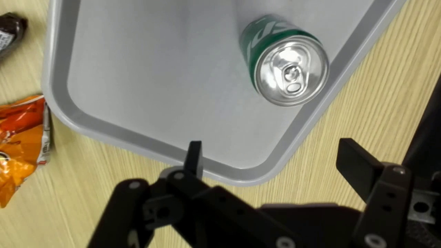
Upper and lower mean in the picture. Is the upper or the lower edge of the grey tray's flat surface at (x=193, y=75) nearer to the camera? Upper.
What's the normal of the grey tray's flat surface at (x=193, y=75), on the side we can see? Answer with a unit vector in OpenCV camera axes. (-0.01, 0.50, -0.87)
